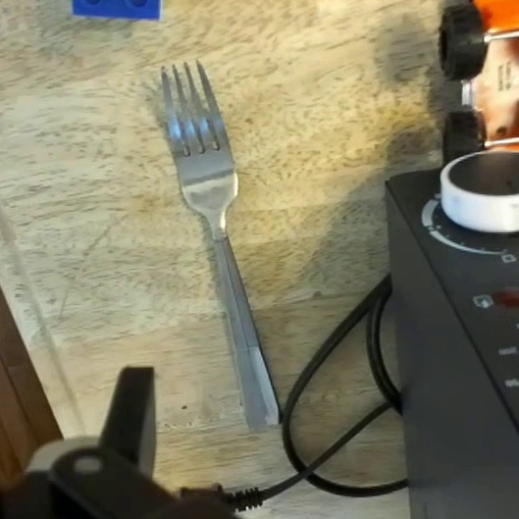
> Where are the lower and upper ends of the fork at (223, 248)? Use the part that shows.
(266, 426) and (178, 63)
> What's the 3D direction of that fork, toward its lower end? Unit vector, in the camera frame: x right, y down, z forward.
[0.19, 0.89, 0.42]
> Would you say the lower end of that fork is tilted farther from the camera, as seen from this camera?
yes
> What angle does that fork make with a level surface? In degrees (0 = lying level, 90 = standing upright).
0 degrees
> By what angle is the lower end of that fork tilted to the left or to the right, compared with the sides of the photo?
right by 14 degrees
